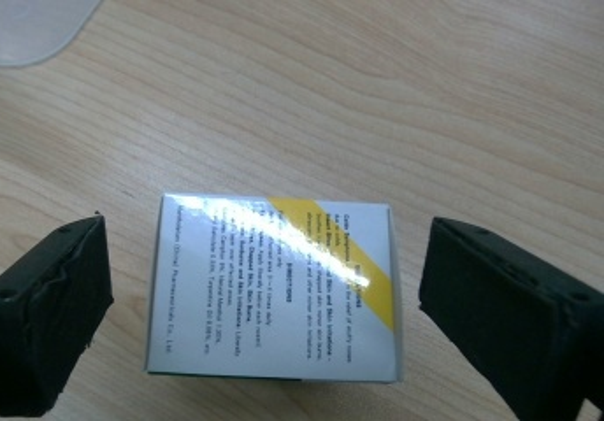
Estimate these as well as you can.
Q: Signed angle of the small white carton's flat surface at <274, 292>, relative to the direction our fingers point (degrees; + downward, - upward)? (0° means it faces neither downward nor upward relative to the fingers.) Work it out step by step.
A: Normal (right, down, forward): (0.21, -0.24, -0.95)
Fingers: (-0.18, -0.31, 0.93)
Result: -32
